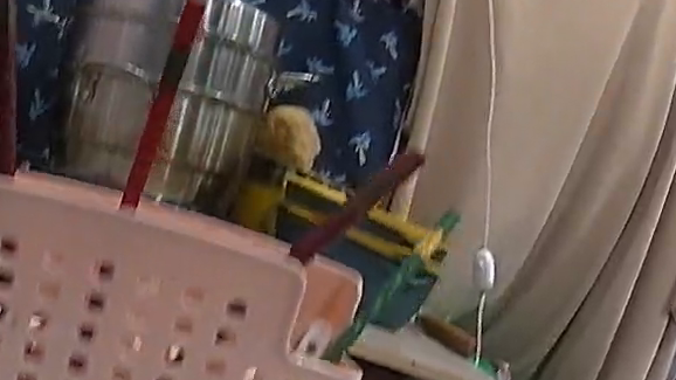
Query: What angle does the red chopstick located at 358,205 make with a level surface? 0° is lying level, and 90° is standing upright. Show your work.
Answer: Ends: left 296,261; right 419,150
Axis, right to left (right, down, forward): [-0.72, 0.68, -0.10]
Up: [0.35, -0.94, -0.02]
Result: 63°.
